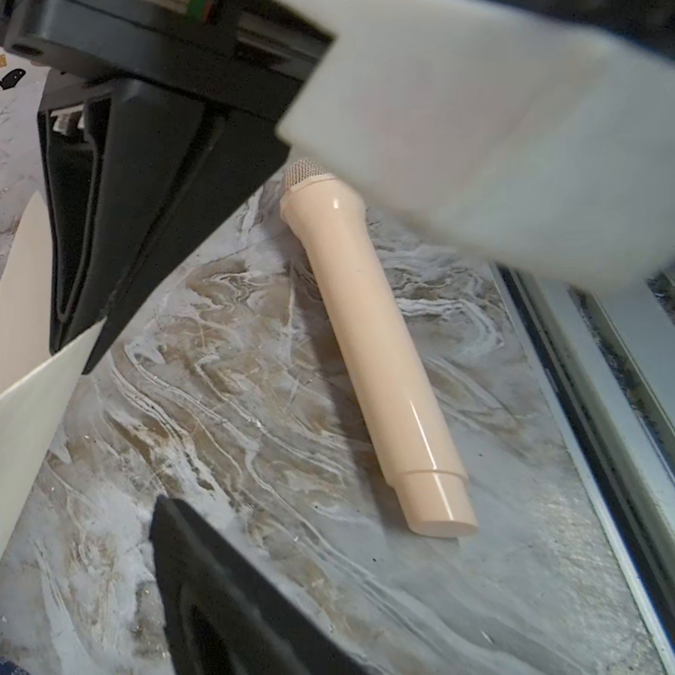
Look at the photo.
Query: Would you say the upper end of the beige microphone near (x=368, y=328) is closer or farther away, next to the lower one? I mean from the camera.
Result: Farther away.
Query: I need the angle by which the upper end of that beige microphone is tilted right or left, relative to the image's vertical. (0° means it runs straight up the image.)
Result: 22 degrees left.
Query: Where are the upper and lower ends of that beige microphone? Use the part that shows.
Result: (x=300, y=159) and (x=450, y=537)
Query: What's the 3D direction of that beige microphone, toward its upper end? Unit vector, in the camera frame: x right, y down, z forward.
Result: x=-0.21, y=-0.82, z=0.53
